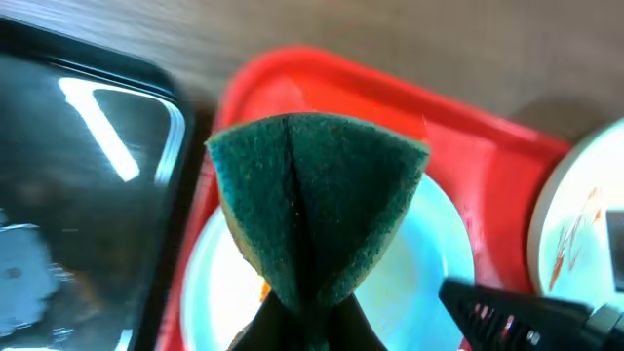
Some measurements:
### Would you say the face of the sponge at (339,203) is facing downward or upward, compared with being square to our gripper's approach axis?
upward

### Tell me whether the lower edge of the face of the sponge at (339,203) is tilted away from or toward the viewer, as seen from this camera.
toward the viewer

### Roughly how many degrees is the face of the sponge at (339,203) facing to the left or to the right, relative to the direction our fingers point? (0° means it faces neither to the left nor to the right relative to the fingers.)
to the left by 6 degrees

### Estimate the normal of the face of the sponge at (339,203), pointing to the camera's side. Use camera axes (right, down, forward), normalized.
[-0.08, -0.23, -0.97]

